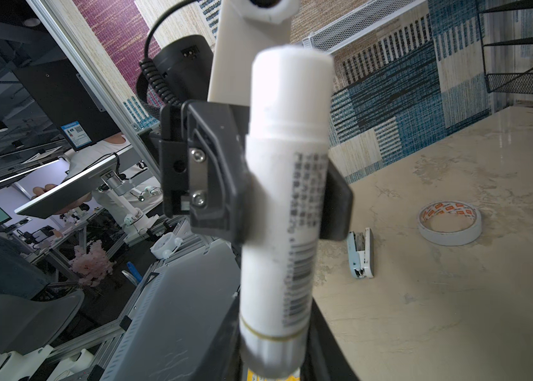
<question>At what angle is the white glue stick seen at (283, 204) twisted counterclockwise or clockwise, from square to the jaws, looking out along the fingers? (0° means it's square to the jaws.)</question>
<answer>4 degrees clockwise.</answer>
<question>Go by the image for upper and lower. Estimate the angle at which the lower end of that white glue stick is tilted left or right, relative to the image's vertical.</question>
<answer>4 degrees left.</answer>
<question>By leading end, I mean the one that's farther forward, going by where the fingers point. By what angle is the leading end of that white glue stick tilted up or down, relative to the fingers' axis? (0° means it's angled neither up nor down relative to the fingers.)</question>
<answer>72 degrees up.</answer>
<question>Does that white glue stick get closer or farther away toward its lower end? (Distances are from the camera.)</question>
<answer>Farther away.</answer>
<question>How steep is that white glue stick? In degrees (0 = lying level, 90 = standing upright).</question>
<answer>57 degrees.</answer>
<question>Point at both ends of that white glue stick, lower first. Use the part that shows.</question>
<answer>(272, 378) and (293, 46)</answer>
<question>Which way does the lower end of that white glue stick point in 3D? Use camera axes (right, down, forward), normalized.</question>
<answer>(-0.05, 0.98, 0.17)</answer>
